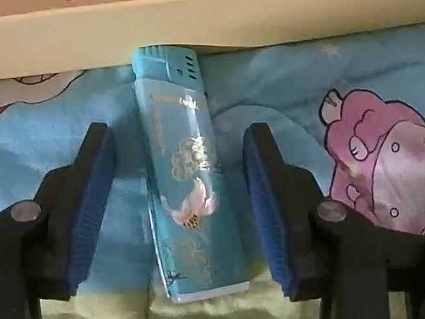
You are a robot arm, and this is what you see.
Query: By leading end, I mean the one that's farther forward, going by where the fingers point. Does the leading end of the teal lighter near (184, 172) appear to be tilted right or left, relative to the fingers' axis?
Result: Left.
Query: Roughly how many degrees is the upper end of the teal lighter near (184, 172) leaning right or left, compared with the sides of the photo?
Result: 10 deg left.
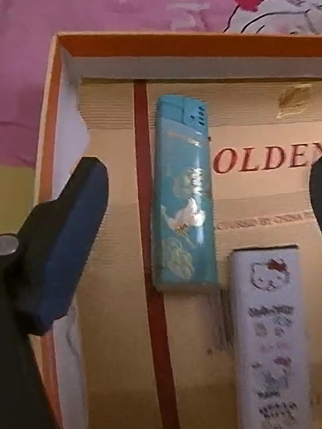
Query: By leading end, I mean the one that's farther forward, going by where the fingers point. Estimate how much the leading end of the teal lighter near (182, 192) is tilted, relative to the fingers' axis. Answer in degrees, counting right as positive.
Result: -2
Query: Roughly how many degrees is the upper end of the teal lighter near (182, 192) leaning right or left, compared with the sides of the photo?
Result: 0 deg.
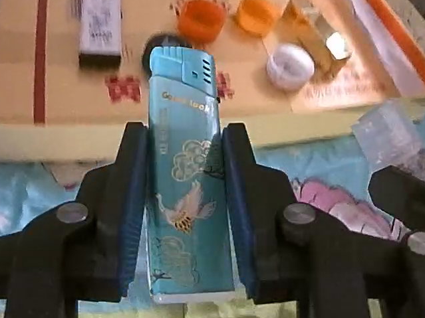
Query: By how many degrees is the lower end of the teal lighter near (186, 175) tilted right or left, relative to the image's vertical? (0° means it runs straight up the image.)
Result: 2 deg right.
